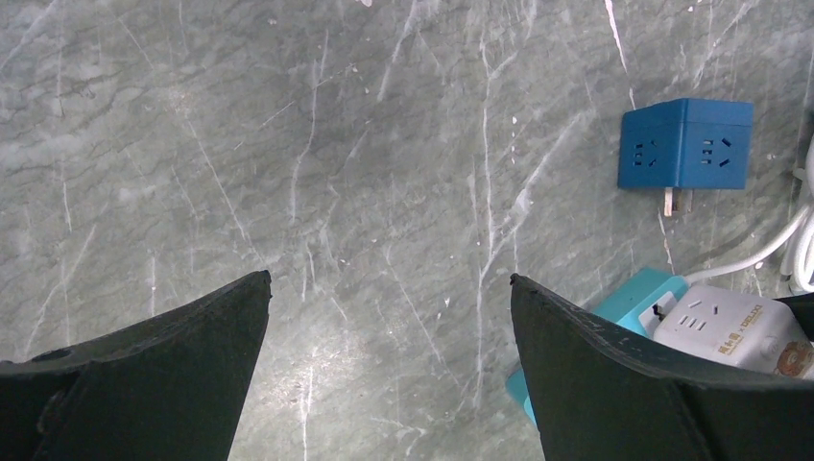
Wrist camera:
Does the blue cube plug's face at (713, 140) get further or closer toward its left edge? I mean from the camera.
Closer.

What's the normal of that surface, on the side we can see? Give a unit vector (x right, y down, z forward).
x=0.18, y=0.10, z=-0.98

